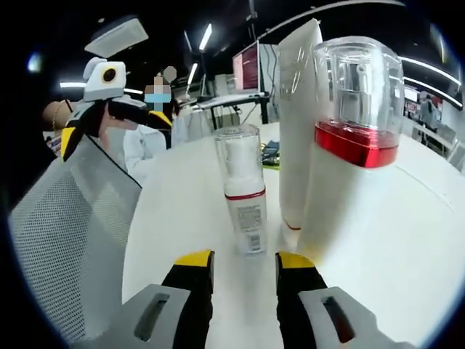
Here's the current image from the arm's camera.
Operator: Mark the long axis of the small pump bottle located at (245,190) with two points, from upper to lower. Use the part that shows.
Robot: (235,125) and (254,254)
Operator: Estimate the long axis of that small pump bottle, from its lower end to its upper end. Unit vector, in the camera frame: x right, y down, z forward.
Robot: [-0.17, -0.89, -0.43]
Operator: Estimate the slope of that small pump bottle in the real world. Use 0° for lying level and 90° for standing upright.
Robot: 86 degrees
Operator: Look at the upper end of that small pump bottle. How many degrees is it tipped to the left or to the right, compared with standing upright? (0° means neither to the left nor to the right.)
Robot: to the left by 1 degree
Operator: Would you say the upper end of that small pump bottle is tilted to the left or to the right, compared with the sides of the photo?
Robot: to the left
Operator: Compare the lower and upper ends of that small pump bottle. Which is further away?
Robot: the lower end
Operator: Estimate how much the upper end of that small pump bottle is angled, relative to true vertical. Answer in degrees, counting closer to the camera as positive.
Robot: -4
